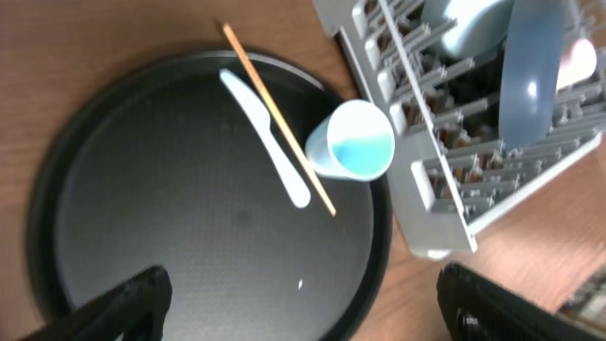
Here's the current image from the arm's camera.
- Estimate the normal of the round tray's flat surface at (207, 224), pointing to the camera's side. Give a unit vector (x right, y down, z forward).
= (0.38, -0.11, -0.92)
